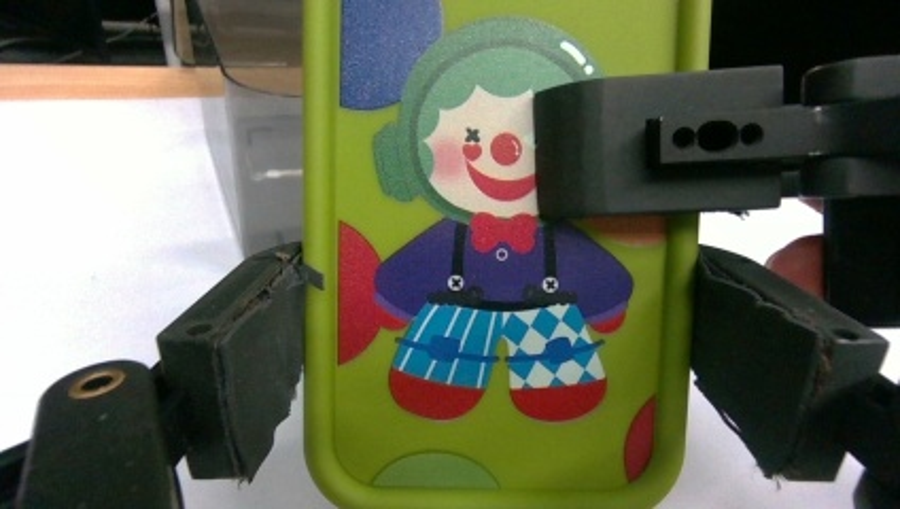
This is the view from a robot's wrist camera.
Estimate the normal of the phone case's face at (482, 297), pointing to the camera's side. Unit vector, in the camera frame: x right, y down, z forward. (-0.03, 0.06, -1.00)
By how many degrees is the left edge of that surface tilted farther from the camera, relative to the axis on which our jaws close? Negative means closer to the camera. 1
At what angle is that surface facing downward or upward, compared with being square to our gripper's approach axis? 14° up
